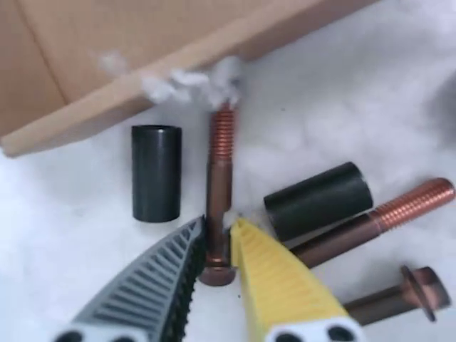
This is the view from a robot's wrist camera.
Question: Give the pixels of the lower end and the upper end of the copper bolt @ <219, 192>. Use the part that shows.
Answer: <216, 286> and <221, 103>

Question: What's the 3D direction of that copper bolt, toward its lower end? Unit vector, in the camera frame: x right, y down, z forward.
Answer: x=-0.03, y=1.00, z=0.01

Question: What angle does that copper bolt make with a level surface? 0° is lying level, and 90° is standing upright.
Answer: 10°.

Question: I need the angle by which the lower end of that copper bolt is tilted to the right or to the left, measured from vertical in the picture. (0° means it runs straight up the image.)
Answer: 2° left.

